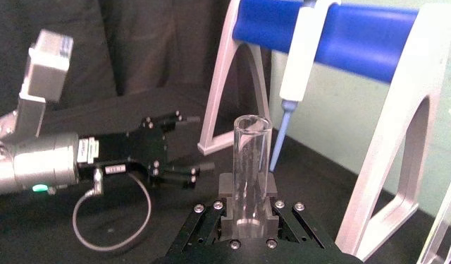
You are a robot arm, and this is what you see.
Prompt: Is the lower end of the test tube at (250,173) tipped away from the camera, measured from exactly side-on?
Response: yep

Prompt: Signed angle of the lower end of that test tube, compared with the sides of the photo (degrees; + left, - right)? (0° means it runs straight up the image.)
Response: 0

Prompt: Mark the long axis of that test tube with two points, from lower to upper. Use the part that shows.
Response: (250,239) and (250,115)

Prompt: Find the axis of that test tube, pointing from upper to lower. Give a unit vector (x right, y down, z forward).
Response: (0.02, 0.93, 0.37)

